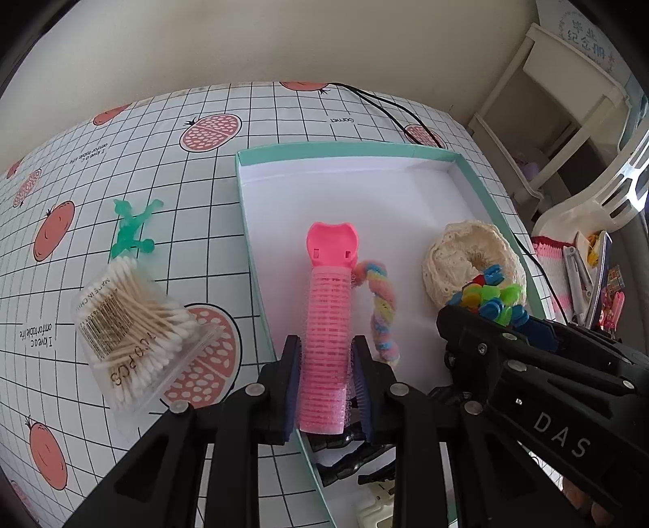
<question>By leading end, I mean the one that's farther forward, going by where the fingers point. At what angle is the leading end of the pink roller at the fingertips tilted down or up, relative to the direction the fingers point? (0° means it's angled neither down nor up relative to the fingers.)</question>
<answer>58° up</answer>
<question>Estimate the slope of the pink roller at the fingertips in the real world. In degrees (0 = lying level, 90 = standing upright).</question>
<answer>5°</answer>
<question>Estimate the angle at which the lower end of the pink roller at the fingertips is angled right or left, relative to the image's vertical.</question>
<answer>4° left</answer>
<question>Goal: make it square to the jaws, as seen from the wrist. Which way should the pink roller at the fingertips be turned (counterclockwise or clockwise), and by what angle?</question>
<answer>turn it 5° counterclockwise</answer>
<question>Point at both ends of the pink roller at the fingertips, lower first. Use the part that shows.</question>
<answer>(x=321, y=433) and (x=335, y=222)</answer>
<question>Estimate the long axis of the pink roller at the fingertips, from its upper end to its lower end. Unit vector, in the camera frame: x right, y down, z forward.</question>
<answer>[-0.07, 0.93, -0.35]</answer>
